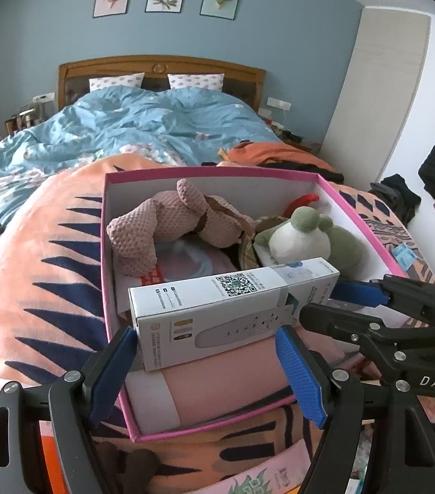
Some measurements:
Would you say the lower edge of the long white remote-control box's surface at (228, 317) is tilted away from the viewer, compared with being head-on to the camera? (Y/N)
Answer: Y
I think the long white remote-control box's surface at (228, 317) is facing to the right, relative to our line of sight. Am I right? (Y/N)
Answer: Y
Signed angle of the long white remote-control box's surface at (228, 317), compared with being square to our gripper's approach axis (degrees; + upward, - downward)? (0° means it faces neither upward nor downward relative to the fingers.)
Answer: -8
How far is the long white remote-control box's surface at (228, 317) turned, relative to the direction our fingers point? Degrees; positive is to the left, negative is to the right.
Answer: -24
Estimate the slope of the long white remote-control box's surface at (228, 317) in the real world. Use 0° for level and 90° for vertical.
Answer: 62°
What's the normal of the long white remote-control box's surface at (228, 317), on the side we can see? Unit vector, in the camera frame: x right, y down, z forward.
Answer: [0.45, 0.29, -0.85]
